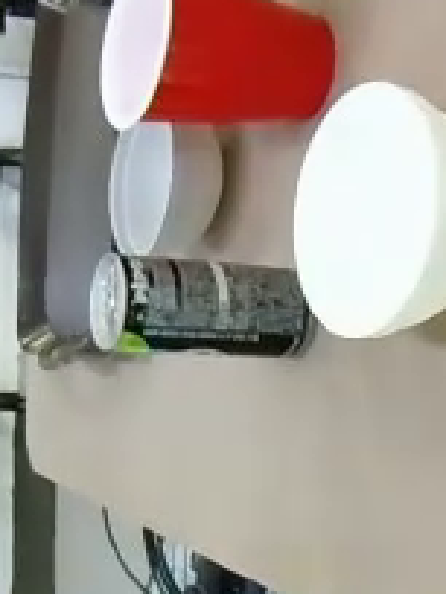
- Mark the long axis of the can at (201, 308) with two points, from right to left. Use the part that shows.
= (311, 310) and (92, 308)
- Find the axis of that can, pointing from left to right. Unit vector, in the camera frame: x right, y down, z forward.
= (0.91, 0.02, 0.41)
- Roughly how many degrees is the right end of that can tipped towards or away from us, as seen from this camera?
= 23 deg away
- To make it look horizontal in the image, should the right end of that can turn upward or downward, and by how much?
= 0 deg
